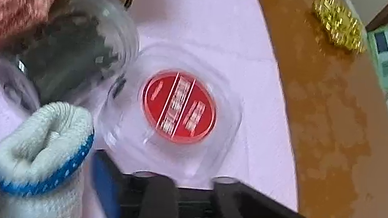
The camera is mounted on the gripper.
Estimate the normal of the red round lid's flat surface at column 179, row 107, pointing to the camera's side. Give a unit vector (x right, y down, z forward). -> [0.41, -0.45, -0.79]
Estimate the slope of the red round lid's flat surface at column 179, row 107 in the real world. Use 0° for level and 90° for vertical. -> 0°.
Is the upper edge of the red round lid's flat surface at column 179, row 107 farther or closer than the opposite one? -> Farther.
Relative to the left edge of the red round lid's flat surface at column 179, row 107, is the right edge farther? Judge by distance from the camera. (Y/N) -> Y
